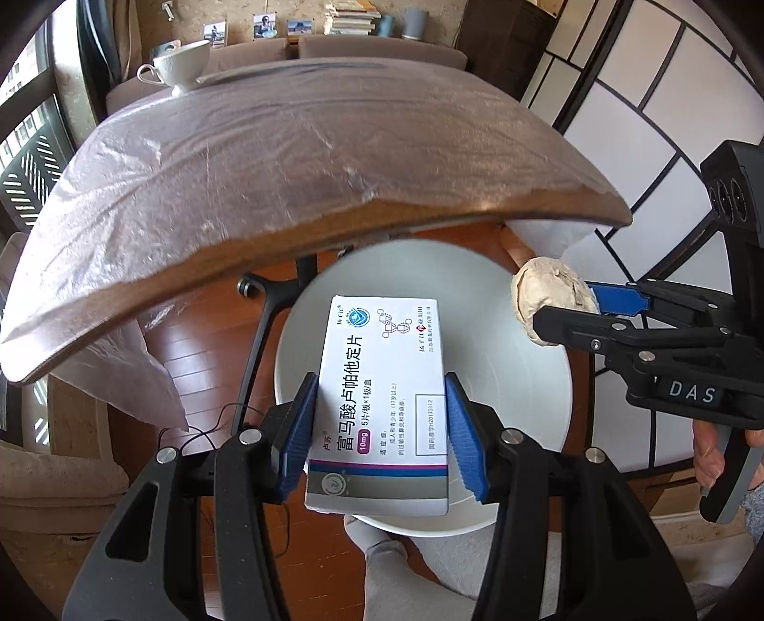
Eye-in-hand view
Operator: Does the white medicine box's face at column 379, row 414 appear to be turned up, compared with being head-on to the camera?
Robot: Yep
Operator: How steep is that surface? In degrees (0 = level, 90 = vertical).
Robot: 11 degrees
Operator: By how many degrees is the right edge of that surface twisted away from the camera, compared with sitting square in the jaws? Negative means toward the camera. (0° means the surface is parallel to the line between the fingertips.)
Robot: -1
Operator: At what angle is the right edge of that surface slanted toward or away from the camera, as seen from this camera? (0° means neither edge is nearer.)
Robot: 0 degrees
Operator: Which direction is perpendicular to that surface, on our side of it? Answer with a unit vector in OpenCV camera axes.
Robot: (0.01, -0.58, -0.81)
